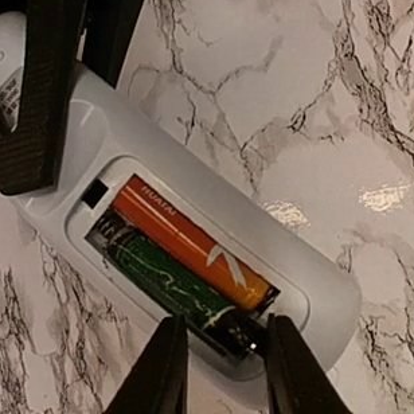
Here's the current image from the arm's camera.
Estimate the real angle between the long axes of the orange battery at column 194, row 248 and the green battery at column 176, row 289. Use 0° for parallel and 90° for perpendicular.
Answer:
2 degrees
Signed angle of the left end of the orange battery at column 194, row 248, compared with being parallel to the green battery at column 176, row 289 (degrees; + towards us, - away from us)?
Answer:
2
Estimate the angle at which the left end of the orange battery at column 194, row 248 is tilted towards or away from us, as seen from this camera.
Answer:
Away from us by 6 degrees
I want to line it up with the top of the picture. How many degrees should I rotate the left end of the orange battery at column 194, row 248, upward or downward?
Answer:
Turn it downward by 38 degrees
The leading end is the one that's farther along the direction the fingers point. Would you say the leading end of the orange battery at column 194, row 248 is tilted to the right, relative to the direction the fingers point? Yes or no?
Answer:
No
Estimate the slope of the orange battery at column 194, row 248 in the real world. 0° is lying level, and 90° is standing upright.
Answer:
13 degrees
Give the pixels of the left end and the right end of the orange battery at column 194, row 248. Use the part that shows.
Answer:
column 121, row 189 and column 269, row 304
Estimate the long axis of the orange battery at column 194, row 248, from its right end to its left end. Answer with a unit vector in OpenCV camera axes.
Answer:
[-0.79, -0.60, 0.14]
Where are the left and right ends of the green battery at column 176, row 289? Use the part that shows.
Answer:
column 96, row 223 and column 259, row 351
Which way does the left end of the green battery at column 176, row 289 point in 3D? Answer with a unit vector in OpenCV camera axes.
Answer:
[-0.79, -0.59, 0.17]
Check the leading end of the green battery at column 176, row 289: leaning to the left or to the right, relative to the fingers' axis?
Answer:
To the left
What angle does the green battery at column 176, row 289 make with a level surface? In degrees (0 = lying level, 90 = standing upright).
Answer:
11 degrees
